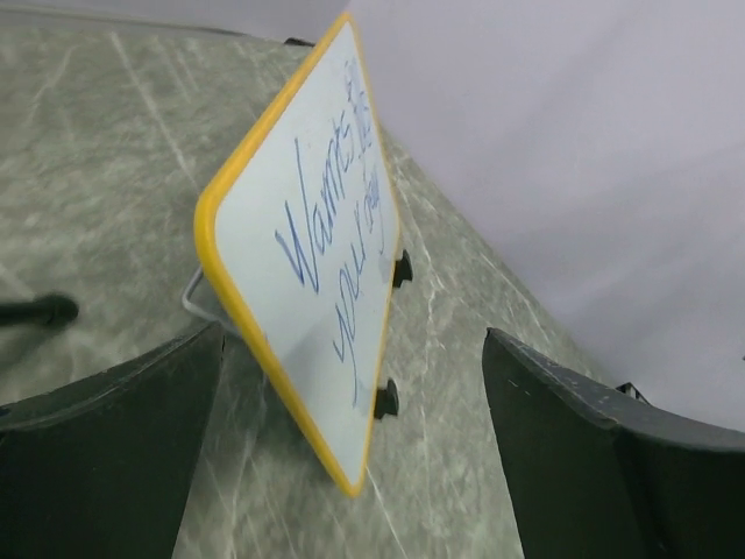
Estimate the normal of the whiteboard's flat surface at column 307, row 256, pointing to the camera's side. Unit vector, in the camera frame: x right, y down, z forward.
[0.96, -0.09, -0.25]
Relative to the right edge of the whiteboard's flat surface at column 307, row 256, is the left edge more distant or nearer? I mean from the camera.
nearer
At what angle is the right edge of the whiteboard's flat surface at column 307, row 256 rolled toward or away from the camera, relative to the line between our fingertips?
away from the camera by 75 deg
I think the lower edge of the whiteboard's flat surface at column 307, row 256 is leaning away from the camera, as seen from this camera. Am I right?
no
